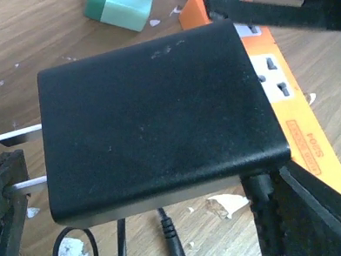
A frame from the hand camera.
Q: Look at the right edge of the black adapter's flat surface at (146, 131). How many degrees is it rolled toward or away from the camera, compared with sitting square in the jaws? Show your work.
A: Normal (right, down, forward): (-0.04, -0.26, -0.97)
Line between the fingertips: (1.00, -0.02, 0.08)
Result: Toward by 6 deg.
